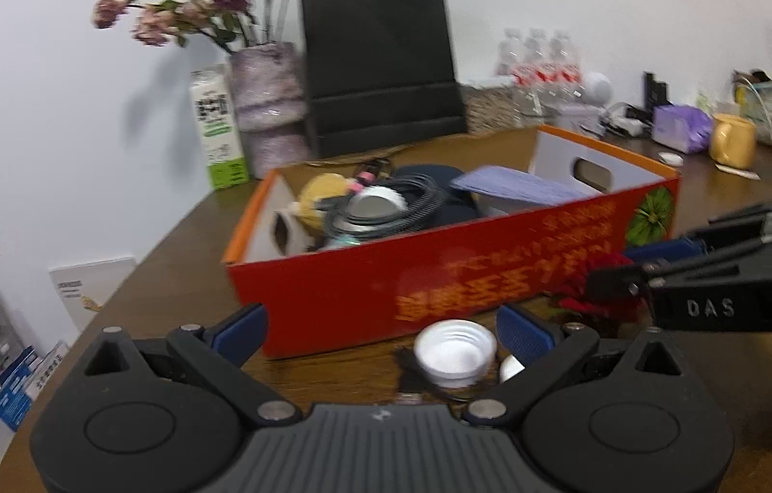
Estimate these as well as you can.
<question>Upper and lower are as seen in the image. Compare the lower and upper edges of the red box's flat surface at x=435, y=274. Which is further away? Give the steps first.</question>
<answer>Normal (right, down, forward): [0.17, 0.47, -0.86]
Result: Lower.</answer>
